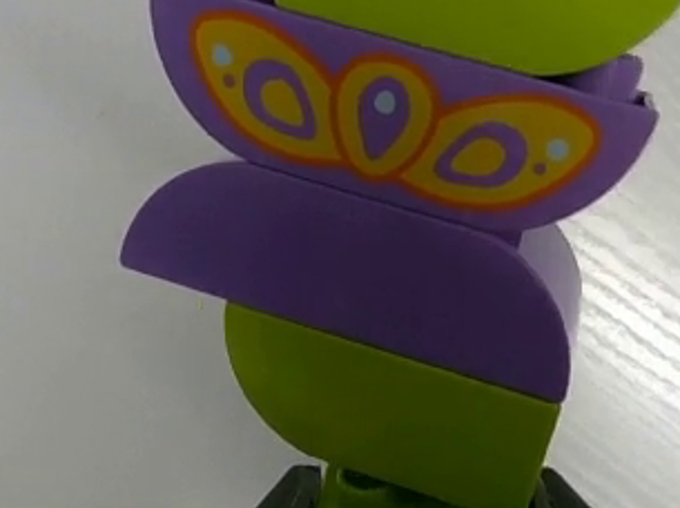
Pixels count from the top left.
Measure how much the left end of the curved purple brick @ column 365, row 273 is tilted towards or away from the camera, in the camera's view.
13 degrees away.
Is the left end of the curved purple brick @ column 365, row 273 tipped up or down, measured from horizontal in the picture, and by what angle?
18 degrees up.
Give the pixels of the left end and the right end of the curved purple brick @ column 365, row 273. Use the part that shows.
column 137, row 200 and column 582, row 343
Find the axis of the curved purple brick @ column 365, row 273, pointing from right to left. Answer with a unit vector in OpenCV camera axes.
x=-0.92, y=-0.29, z=0.25
